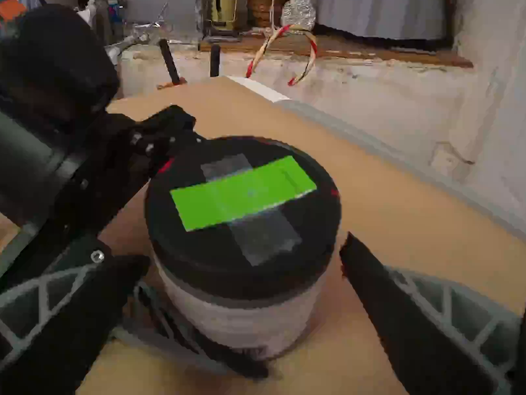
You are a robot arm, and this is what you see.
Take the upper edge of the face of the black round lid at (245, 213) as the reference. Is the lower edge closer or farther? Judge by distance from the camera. closer
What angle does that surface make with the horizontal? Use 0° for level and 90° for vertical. 8 degrees
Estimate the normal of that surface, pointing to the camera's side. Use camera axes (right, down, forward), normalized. x=0.03, y=-0.66, z=-0.75
